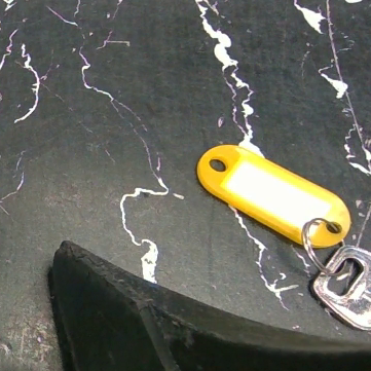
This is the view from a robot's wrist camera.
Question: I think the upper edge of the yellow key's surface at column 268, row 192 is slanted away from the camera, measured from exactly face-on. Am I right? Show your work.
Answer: Normal (right, down, forward): [0.26, -0.37, -0.89]
Result: yes

